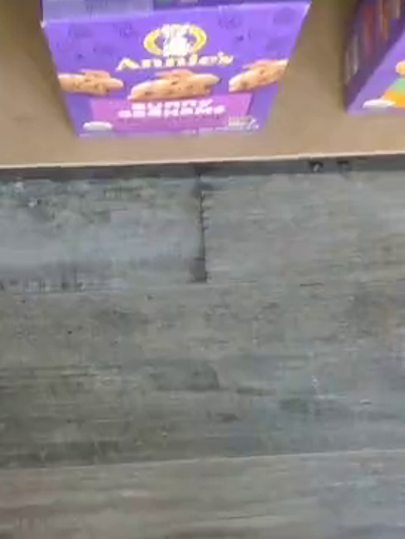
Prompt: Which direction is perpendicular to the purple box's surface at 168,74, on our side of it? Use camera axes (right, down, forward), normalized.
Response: (0.06, 0.99, -0.16)

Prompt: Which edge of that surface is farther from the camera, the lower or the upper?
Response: lower

